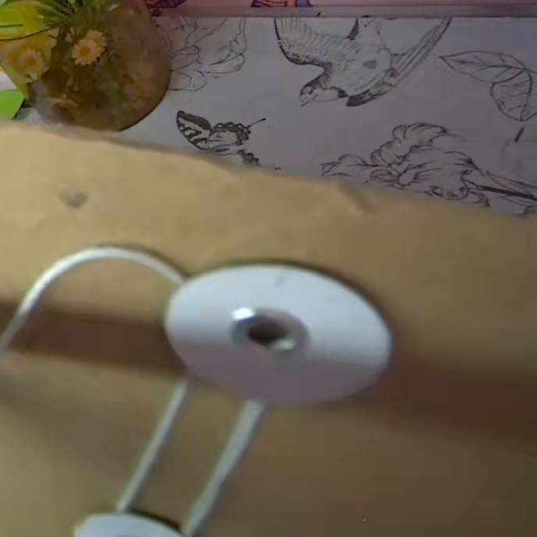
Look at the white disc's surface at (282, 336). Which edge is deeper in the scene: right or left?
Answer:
The right edge.
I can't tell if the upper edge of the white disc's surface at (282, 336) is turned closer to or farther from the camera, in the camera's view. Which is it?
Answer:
Closer to the camera.
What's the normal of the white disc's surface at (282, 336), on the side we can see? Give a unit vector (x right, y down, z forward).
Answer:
x=0.19, y=0.66, z=-0.73
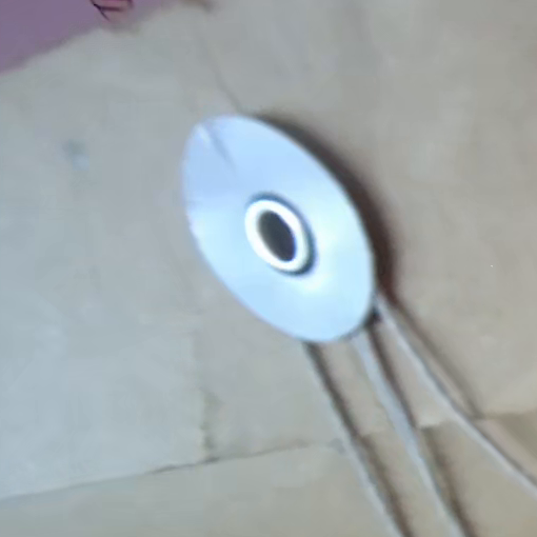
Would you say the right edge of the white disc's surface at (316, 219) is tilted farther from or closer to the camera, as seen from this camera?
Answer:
Closer to the camera.
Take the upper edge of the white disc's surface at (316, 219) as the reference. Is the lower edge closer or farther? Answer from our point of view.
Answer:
Farther.
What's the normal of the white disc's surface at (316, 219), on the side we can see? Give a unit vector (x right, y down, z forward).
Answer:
x=-0.75, y=0.28, z=-0.60
